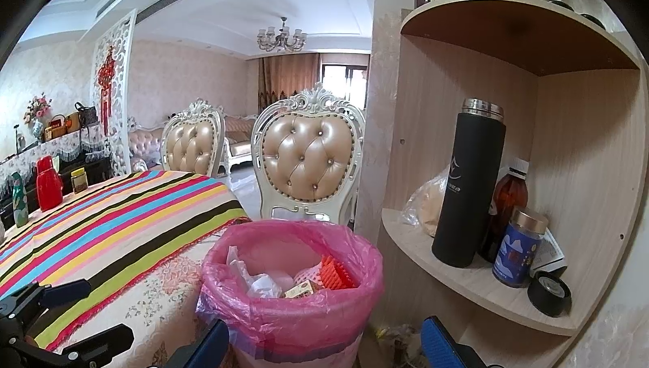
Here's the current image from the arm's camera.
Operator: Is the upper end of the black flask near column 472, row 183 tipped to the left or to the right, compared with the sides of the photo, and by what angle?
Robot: Right by 11°
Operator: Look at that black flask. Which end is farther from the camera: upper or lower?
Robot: Lower
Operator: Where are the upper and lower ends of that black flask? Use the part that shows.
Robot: column 483, row 100 and column 450, row 266
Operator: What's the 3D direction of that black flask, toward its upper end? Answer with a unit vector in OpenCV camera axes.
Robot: x=0.04, y=-0.97, z=-0.24
